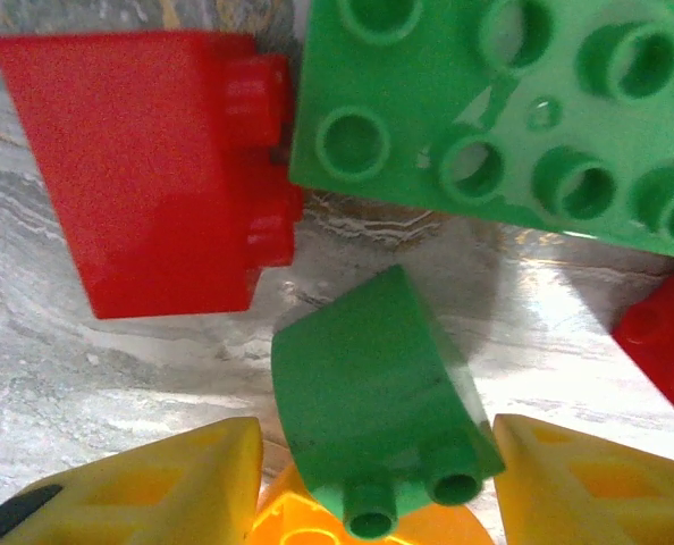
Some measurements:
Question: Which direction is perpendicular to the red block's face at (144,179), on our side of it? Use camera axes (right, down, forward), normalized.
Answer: x=0.01, y=0.46, z=-0.89

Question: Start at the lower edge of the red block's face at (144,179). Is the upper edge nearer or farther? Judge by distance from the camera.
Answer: nearer

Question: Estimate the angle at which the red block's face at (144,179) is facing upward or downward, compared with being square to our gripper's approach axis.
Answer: 2° down

